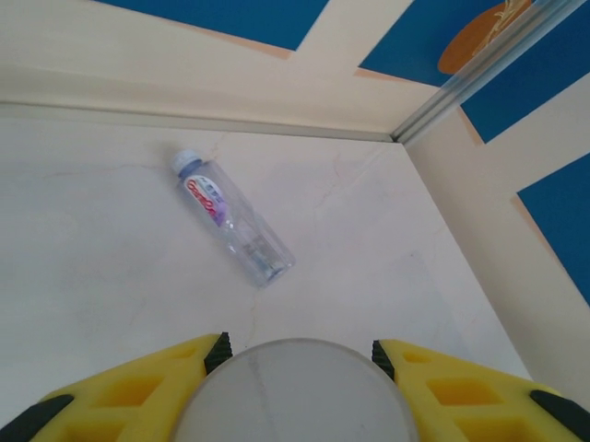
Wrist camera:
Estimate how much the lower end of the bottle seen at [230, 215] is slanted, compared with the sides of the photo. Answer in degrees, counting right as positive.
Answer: 38
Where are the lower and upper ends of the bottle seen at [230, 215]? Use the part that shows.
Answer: [277, 277] and [180, 151]
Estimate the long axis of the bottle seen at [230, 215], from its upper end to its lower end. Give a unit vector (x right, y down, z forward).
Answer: [0.61, 0.79, 0.00]
